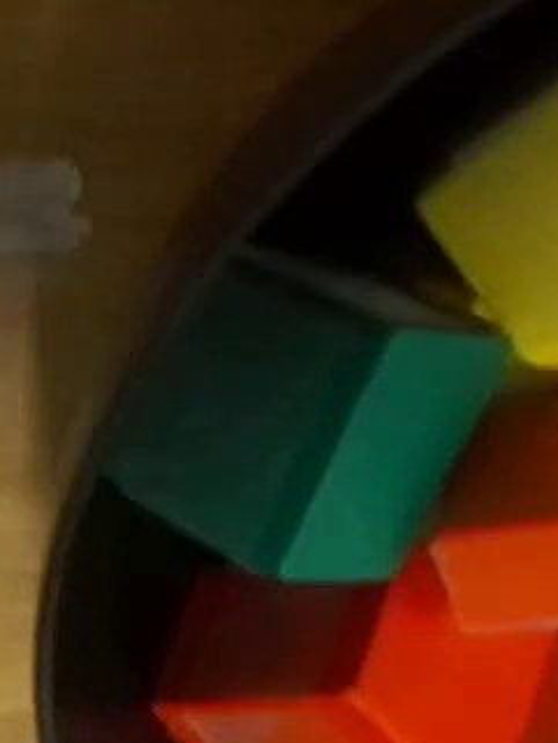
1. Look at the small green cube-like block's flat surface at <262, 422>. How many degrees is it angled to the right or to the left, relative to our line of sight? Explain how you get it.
Normal (right, down, forward): (-0.38, -0.13, -0.92)
Result: 23° left.
